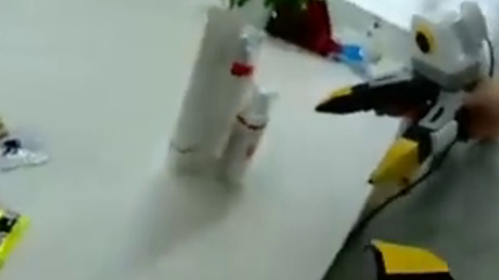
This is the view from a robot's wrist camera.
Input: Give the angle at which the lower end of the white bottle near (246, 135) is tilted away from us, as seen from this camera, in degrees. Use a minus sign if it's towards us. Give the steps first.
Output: Ends: lower (226, 179); upper (265, 89)
Axis, upper to lower (right, down, forward): (-0.36, 0.81, 0.47)
Result: 28
